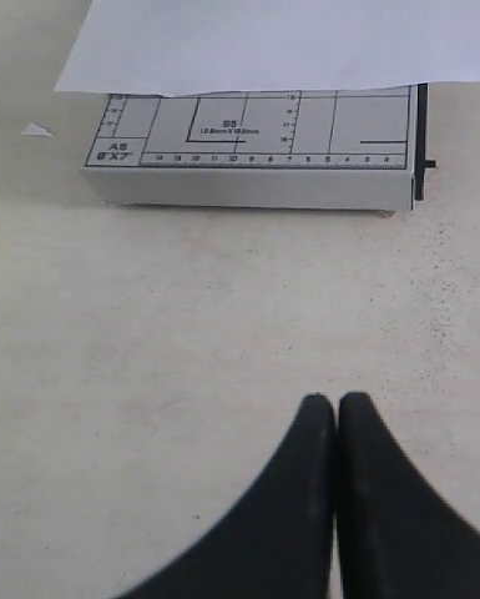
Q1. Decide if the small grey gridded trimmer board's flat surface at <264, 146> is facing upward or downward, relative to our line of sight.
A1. Up.

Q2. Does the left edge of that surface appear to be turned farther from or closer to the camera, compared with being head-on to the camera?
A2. Farther.

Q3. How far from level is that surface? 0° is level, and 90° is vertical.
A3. 1°.

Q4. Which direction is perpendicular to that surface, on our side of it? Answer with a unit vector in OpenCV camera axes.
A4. [-0.25, -0.44, -0.86]

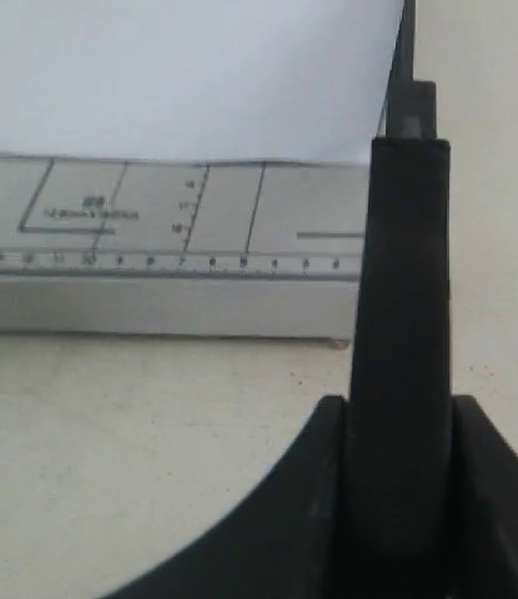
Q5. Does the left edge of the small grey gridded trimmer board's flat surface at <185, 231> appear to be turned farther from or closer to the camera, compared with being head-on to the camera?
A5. Farther.

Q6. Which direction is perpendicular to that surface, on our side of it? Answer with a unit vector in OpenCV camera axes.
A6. [-0.20, -0.53, -0.83]

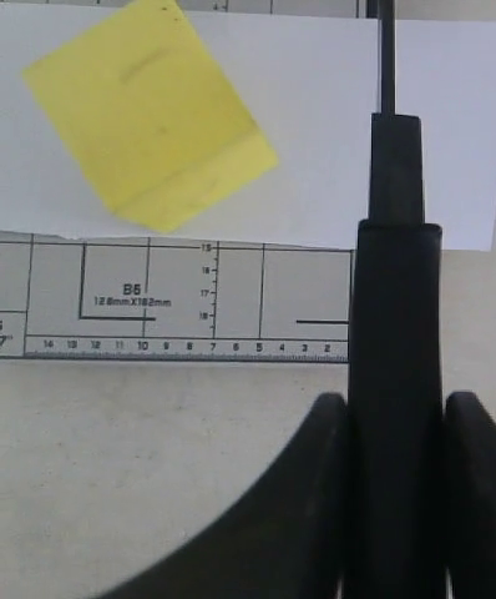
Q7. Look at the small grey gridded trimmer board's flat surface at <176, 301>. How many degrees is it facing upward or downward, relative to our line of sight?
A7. 1° up.

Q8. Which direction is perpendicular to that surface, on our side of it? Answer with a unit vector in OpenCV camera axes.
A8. [-0.21, -0.02, -0.98]

